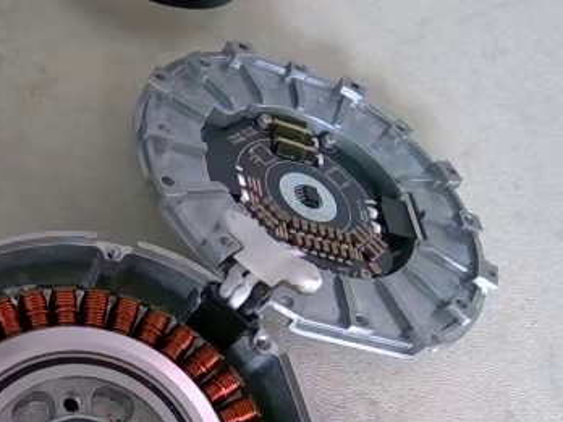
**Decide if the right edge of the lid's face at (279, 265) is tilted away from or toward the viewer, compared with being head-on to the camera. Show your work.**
Normal (right, down, forward): (0.56, -0.65, -0.52)
Result: away

